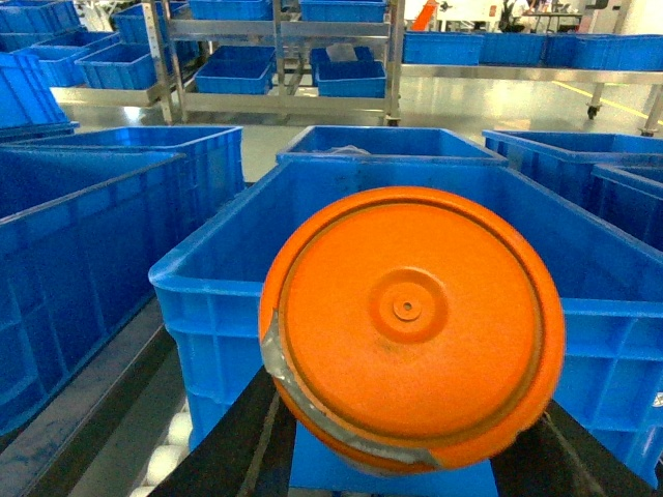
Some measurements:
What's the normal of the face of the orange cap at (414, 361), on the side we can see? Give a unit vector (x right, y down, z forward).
(-0.07, -0.23, -0.97)
